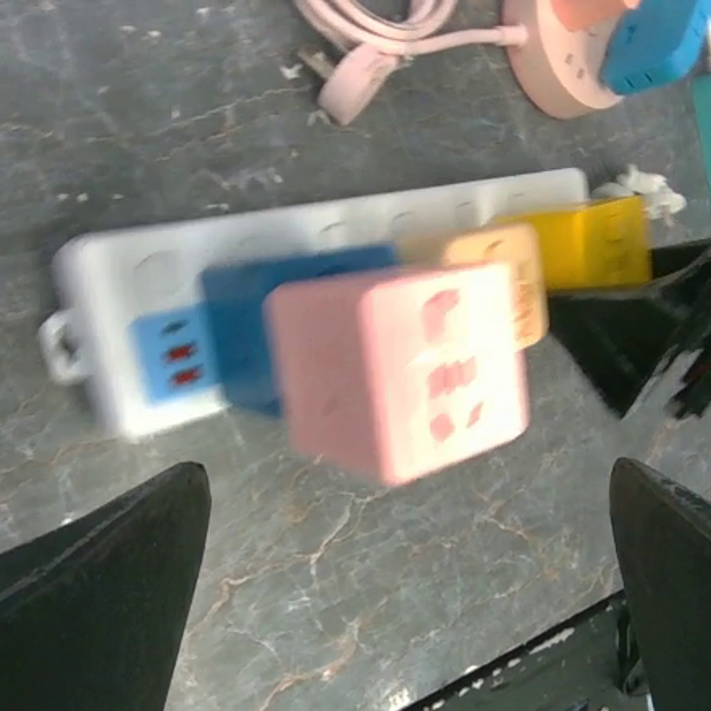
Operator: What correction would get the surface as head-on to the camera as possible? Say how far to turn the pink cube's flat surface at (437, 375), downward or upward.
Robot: Turn it up by 5 degrees
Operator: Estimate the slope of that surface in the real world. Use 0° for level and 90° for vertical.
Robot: 4 degrees
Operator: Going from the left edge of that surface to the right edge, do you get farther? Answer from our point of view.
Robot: Yep
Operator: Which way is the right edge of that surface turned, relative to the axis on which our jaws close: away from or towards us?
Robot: Away
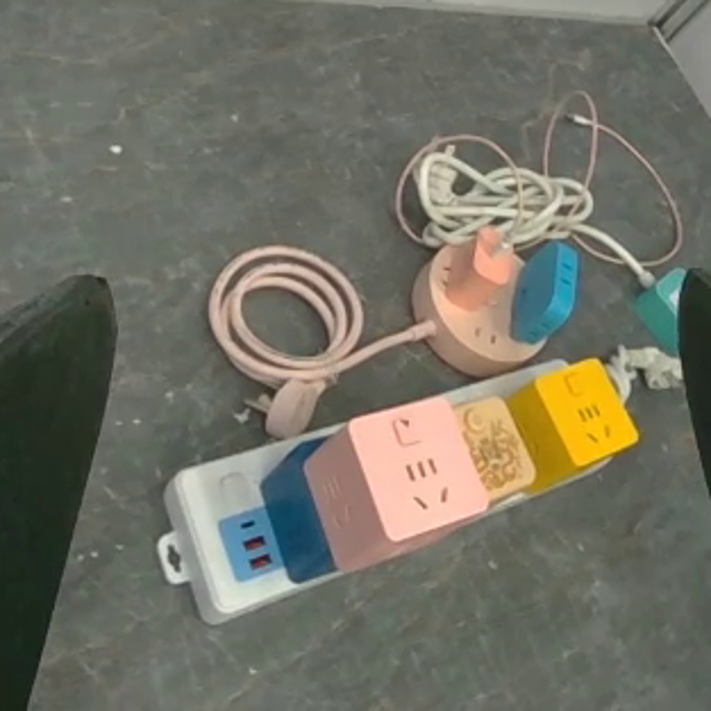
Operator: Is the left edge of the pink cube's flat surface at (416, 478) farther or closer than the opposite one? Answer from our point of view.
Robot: Closer
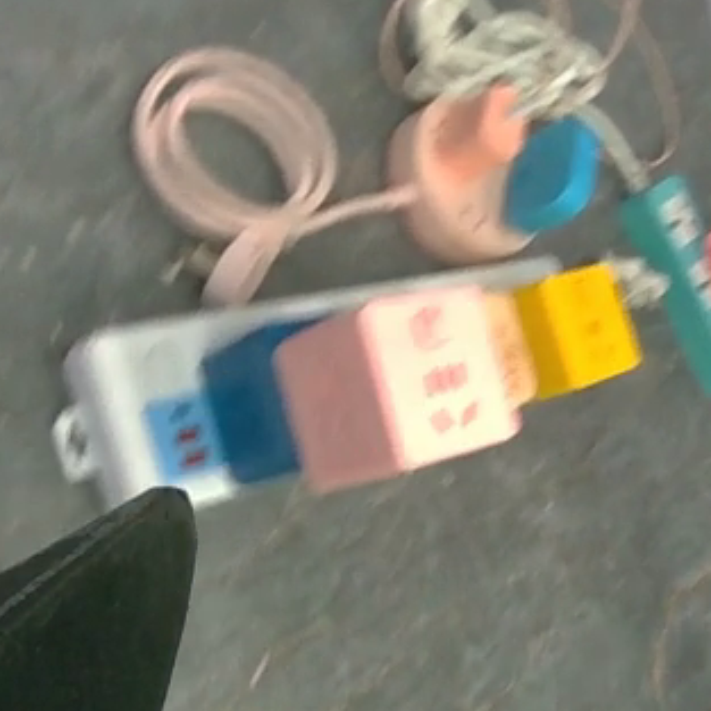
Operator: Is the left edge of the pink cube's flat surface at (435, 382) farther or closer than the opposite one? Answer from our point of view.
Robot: Closer
